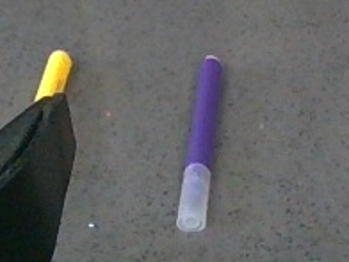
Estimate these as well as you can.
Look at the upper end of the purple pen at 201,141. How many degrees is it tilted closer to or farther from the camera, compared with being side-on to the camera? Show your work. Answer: Ends: upper 213,56; lower 189,231
Axis, lower to upper (right, down, forward): x=0.12, y=-0.70, z=0.70
Result: 45° farther
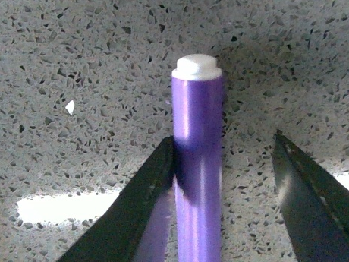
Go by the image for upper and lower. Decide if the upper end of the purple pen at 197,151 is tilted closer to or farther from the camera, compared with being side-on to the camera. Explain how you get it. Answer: Ends: upper 198,54; lower 197,261
Axis, lower to upper (right, down, forward): x=-0.02, y=-0.91, z=-0.42
Result: closer
